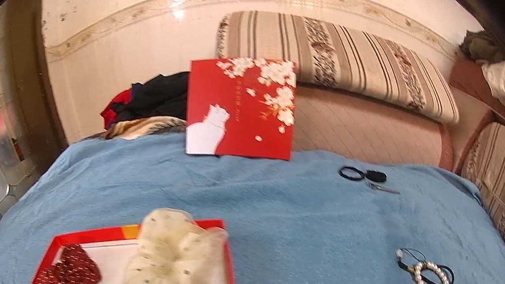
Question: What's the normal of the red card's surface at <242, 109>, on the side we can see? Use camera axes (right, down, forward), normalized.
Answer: x=-0.05, y=0.00, z=-1.00

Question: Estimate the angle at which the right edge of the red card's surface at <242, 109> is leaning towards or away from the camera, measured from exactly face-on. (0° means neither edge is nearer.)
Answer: towards by 5 deg

